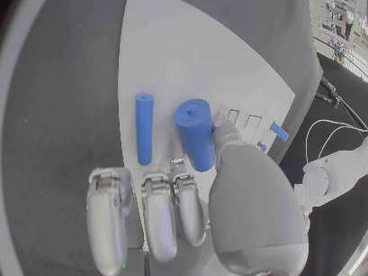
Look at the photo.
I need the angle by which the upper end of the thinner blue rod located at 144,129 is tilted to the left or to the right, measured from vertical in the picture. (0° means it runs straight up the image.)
1° to the right
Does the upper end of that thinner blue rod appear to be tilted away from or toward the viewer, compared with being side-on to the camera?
toward the viewer
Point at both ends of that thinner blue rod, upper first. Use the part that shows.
145,94 and 145,164
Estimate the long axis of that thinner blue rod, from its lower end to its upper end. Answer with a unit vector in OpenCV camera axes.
(0.18, -0.84, -0.52)
